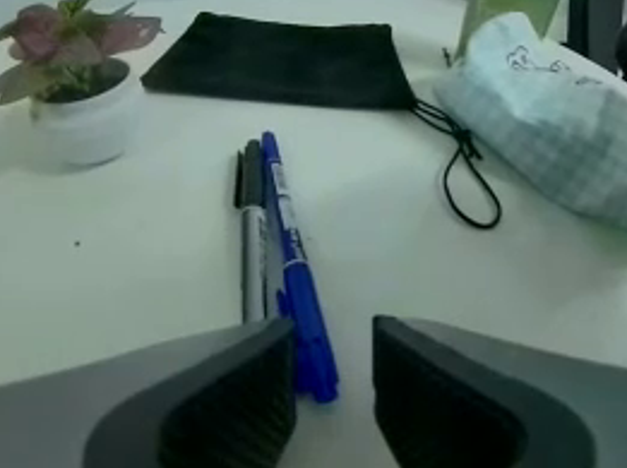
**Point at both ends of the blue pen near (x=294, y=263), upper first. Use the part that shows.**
(x=269, y=132) and (x=325, y=402)

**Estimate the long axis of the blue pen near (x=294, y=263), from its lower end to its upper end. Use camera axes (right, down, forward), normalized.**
(-0.20, -0.78, 0.59)

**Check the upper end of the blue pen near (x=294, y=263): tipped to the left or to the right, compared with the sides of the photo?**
To the left

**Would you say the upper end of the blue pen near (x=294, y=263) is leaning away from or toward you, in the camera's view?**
Away from me

